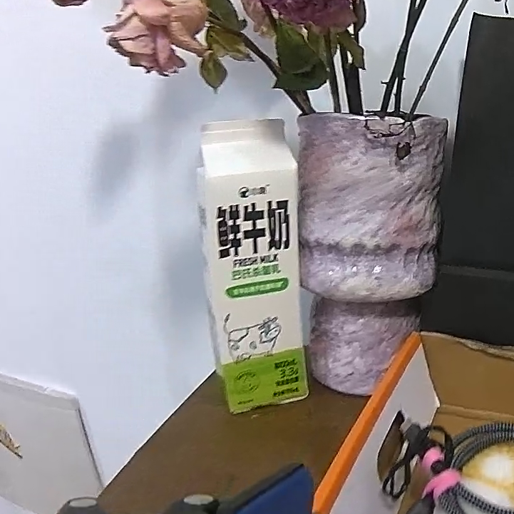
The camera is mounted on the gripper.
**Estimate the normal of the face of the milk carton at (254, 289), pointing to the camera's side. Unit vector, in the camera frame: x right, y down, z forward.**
(0.21, 0.23, -0.95)

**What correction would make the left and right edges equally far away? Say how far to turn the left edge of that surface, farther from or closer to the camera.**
turn it farther from the camera by 12°

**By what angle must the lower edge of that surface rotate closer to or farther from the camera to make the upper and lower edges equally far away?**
turn it closer to the camera by 17°

